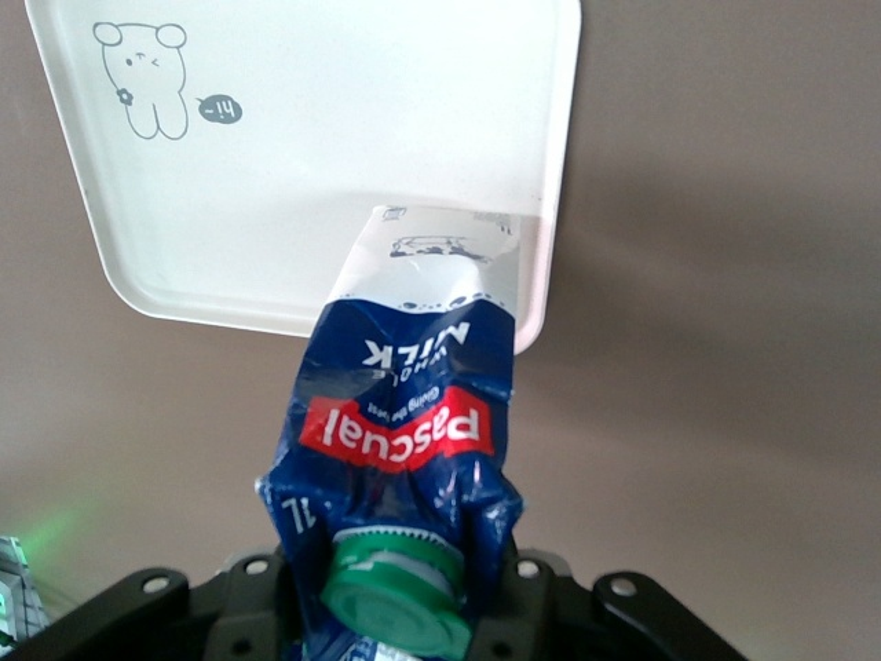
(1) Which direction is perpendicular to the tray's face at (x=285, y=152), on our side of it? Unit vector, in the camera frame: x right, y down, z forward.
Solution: x=-0.21, y=0.44, z=-0.87
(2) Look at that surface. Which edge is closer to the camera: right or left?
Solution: right
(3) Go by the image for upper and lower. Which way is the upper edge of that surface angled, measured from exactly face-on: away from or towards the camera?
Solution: towards
